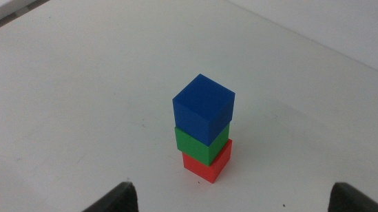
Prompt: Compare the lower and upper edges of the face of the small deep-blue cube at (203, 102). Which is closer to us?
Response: Lower

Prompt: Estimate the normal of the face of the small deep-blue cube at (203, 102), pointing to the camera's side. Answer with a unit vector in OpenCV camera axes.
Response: x=-0.03, y=-0.58, z=-0.82

